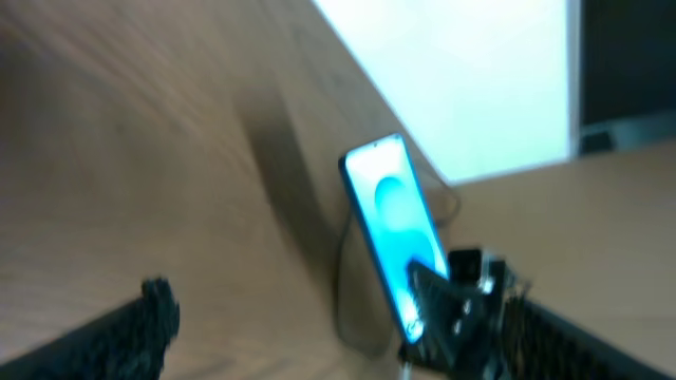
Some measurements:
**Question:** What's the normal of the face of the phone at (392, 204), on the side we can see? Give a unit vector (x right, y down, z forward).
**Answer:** [0.51, -0.07, -0.86]

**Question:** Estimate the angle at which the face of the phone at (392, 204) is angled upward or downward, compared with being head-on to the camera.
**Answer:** up by 3 degrees

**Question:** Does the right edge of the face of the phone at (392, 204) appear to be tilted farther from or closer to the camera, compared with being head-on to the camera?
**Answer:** farther

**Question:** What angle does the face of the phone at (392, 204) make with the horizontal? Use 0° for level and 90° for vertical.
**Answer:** 28 degrees

